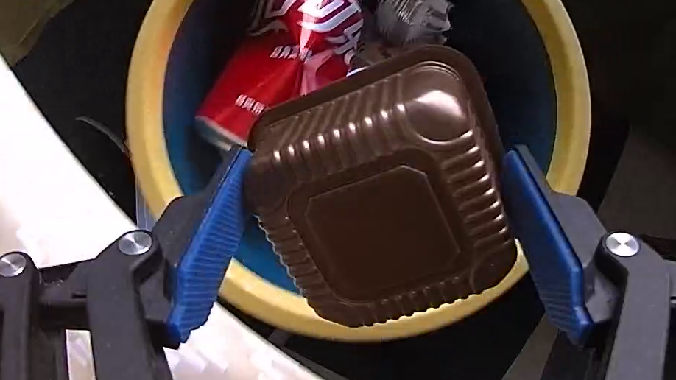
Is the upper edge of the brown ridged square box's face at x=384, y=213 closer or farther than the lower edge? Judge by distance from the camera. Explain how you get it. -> Normal (right, down, forward): x=-0.15, y=0.42, z=-0.89
Result: Closer
